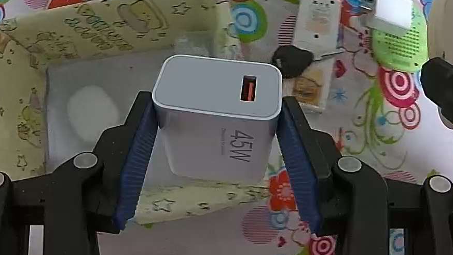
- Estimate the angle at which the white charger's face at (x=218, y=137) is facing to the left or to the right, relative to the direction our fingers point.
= 7° left
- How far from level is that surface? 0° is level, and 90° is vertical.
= 62°
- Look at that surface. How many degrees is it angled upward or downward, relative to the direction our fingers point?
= 20° down
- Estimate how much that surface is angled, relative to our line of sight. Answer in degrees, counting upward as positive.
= -57
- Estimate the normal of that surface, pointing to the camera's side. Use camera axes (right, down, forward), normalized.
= [-0.09, 0.82, -0.57]
